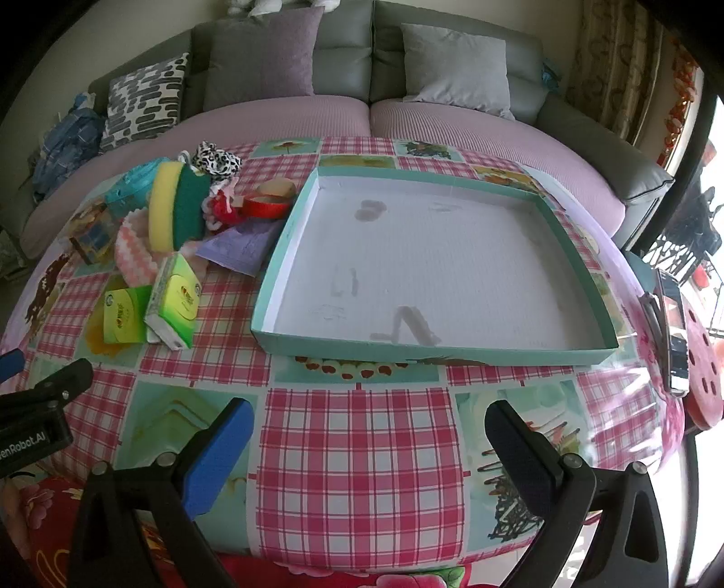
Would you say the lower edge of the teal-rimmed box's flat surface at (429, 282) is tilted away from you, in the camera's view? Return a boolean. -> false
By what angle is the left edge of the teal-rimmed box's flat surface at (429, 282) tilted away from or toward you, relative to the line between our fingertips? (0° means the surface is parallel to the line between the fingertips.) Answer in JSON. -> {"direction": "toward", "degrees": 1}
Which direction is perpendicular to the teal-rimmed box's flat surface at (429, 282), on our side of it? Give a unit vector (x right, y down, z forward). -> (0.01, -0.63, -0.78)
